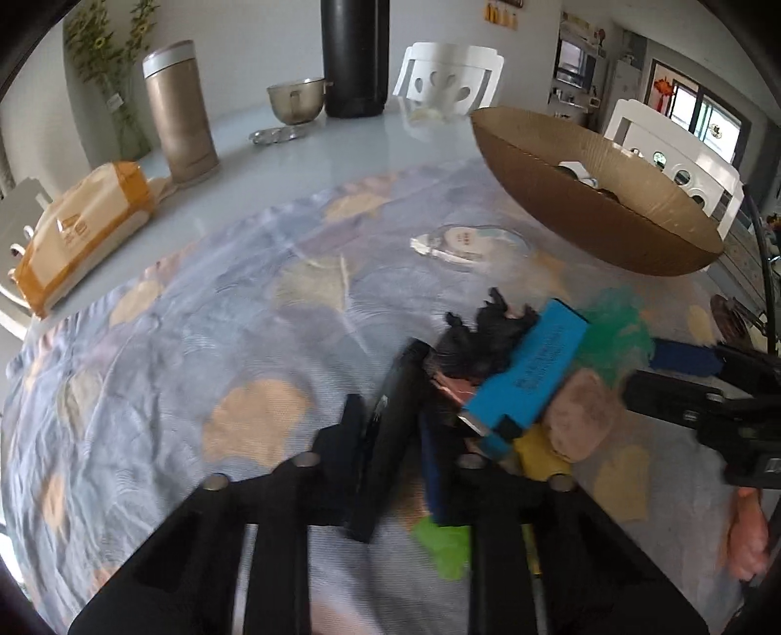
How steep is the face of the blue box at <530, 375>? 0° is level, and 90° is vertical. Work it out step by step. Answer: Normal (right, down, forward): x=0.01, y=-0.61, z=-0.79
Up: x=0.02, y=-0.63, z=-0.78
Result: 2°
